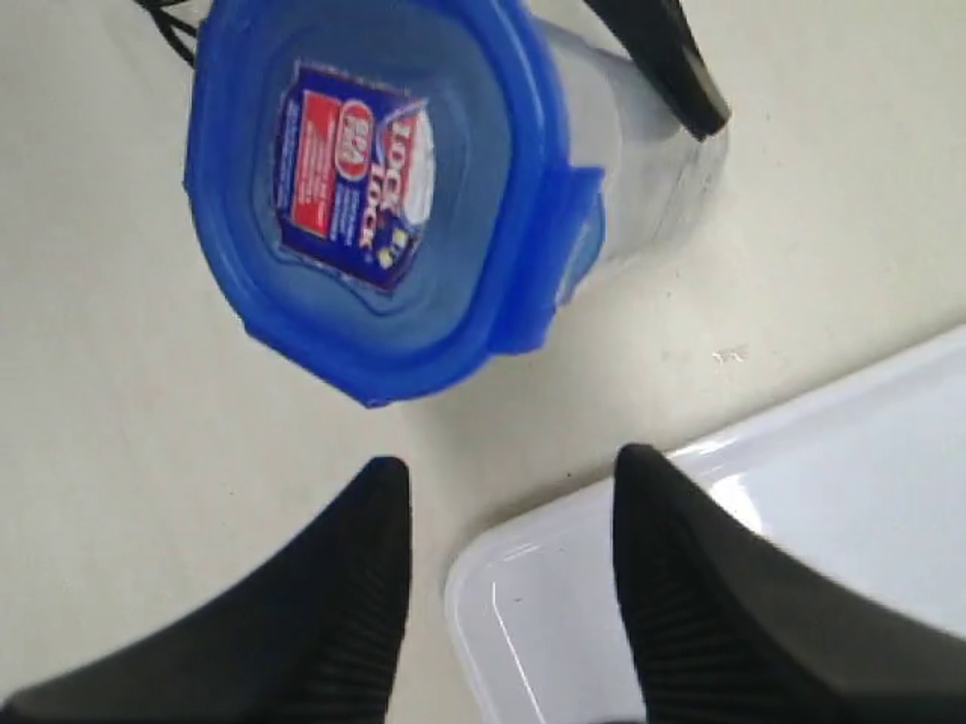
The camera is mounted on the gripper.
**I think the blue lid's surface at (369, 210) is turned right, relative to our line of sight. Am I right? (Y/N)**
N

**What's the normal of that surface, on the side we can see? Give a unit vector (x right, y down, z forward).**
x=-0.43, y=0.19, z=-0.88

